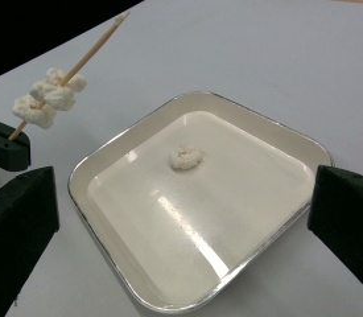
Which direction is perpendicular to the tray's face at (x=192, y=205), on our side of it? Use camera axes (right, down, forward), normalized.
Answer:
x=-0.22, y=-0.67, z=-0.71
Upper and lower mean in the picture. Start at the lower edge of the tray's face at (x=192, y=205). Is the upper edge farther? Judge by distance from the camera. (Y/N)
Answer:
Y
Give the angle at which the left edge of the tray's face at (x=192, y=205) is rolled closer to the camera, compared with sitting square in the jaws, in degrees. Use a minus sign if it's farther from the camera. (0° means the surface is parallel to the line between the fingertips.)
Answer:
-16
